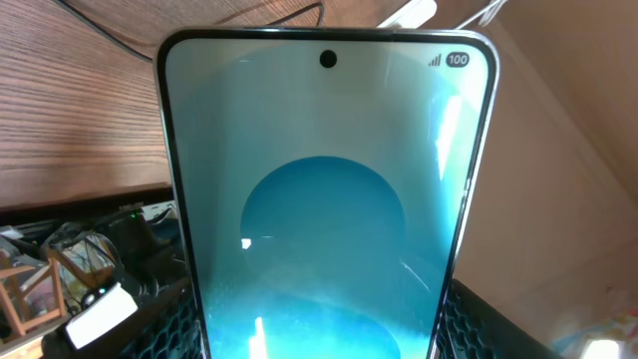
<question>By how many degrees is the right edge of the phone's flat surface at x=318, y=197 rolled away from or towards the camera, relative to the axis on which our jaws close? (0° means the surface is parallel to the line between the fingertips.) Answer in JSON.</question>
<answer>{"direction": "away", "degrees": 1}</answer>
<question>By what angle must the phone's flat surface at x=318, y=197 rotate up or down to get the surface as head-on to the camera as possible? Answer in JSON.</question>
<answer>{"turn": "up", "degrees": 24}</answer>
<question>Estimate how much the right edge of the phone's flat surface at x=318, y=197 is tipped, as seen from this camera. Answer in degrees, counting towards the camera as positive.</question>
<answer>0</answer>
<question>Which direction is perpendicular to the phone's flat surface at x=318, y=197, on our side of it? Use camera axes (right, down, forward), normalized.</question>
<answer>x=0.01, y=0.35, z=-0.94</answer>
